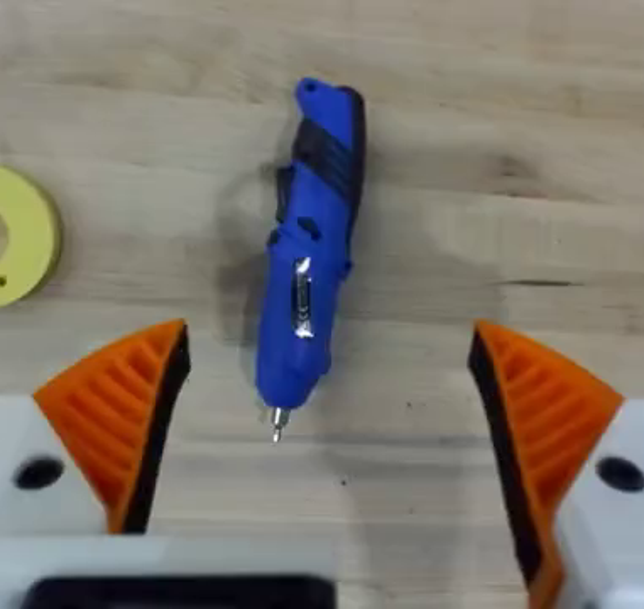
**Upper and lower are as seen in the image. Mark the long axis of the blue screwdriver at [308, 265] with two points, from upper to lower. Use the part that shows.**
[340, 83] and [278, 442]

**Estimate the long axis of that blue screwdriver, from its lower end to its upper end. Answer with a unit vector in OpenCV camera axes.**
(0.17, -0.98, -0.08)

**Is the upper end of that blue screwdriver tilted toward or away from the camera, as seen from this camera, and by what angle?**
1 degree toward.

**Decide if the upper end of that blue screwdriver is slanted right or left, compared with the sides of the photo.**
Right.

